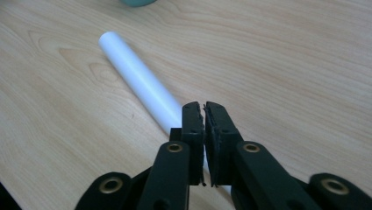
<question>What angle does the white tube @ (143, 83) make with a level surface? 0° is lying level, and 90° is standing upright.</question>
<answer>4°</answer>
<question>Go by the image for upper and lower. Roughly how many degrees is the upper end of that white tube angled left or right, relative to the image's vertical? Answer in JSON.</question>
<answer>{"direction": "left", "degrees": 39}</answer>
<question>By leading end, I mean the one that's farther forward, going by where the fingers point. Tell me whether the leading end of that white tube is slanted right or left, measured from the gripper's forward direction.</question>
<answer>Left</answer>
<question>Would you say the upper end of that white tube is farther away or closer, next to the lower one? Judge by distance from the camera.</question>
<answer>Farther away</answer>
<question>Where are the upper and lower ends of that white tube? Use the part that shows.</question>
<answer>(103, 33) and (179, 127)</answer>
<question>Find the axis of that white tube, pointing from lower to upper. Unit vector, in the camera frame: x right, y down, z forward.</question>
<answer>x=-0.61, y=-0.70, z=0.38</answer>
